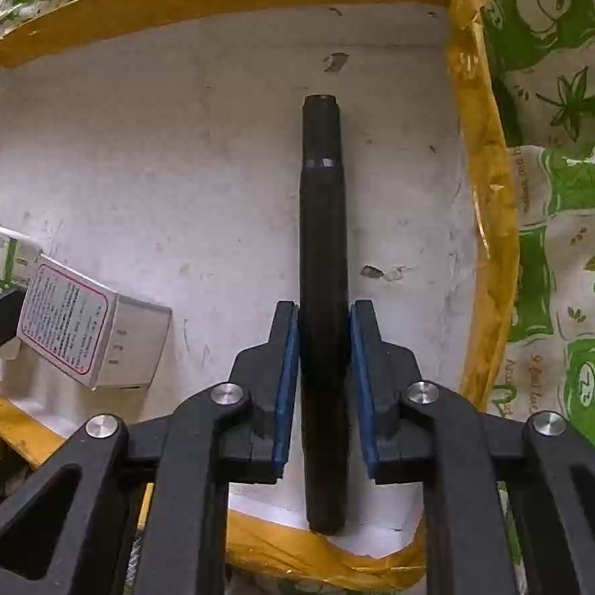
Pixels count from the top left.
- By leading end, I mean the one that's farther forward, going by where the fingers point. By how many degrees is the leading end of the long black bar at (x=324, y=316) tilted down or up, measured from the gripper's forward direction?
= 61 degrees up
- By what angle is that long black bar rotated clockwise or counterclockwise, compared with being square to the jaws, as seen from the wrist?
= 1 degree counterclockwise
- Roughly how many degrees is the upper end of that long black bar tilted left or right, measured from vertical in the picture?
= 1 degree left
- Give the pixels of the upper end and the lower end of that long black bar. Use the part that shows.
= (x=321, y=94) and (x=328, y=535)
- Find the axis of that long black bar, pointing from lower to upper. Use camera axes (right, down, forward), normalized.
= [-0.01, -1.00, 0.03]
